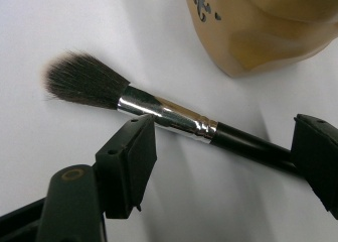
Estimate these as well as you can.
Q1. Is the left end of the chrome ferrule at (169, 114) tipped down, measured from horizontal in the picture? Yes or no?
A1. no

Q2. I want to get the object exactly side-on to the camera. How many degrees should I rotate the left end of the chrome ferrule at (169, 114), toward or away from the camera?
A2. turn it 5° toward the camera

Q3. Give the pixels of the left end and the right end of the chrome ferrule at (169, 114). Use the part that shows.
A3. (122, 93) and (214, 134)

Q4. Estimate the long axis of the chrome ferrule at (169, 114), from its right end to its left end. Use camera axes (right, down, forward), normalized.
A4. x=-0.91, y=-0.41, z=0.07

